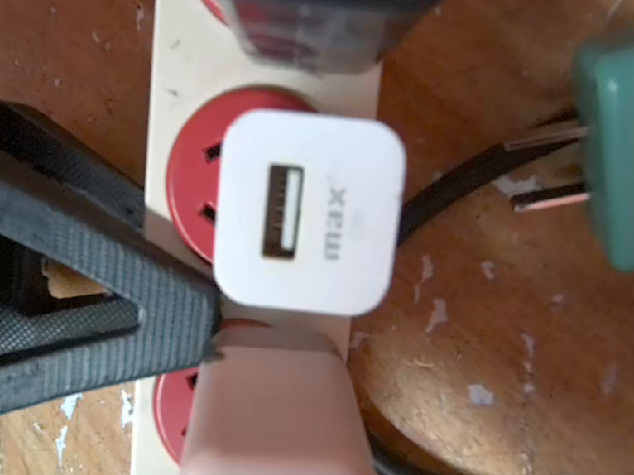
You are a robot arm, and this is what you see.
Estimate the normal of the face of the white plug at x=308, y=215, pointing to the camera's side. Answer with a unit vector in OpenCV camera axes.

x=0.00, y=0.17, z=-0.99

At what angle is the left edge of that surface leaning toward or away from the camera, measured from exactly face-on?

Away from the camera by 1°.

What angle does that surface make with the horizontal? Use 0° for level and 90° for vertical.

20°.

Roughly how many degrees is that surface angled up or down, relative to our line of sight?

Down by 8°.

